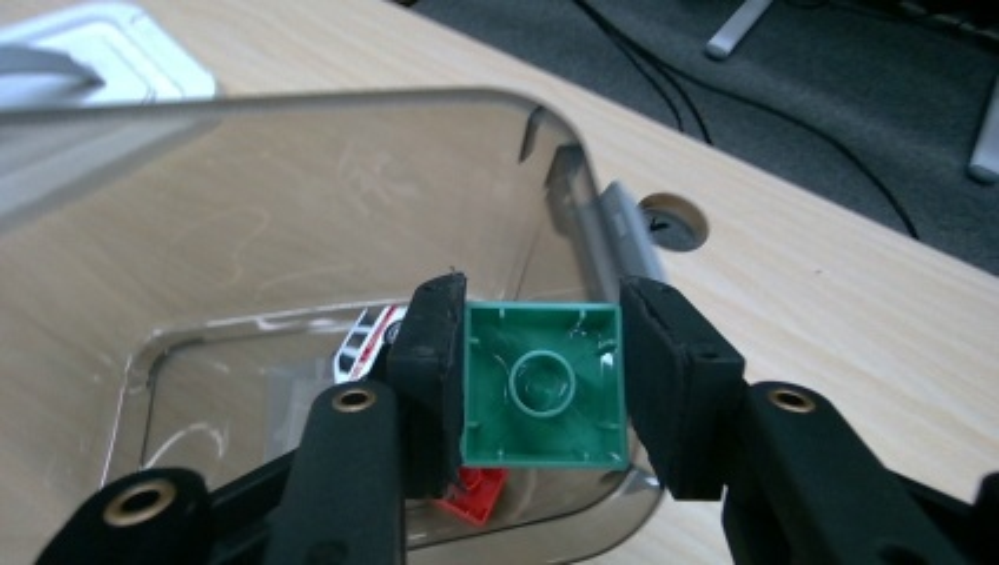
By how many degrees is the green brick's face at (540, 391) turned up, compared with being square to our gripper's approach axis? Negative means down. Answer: 31
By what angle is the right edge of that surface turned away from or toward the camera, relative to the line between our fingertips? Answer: 5° toward
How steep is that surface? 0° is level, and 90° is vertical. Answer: 21°
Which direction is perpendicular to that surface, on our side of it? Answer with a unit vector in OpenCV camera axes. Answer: (-0.08, -0.22, -0.97)
